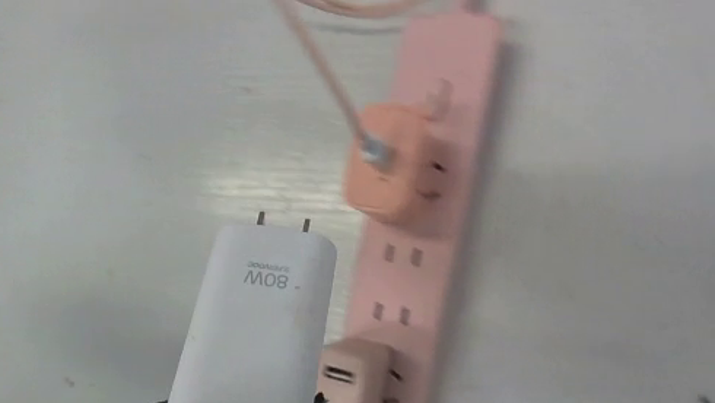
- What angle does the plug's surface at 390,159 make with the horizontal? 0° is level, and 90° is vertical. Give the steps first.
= Normal (right, down, forward): (-0.26, -0.17, -0.95)
Up: (-0.27, -0.17, -0.95)
Result: 1 degree.
